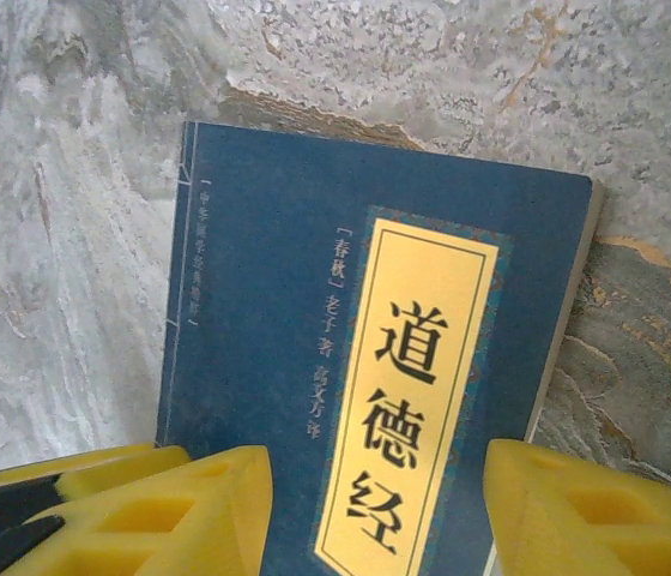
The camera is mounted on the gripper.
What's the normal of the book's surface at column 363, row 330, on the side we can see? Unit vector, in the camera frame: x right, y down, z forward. (-0.67, 0.05, -0.74)
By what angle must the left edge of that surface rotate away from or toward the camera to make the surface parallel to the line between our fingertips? turn it toward the camera by 37 degrees
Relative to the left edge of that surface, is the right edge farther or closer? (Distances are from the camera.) closer
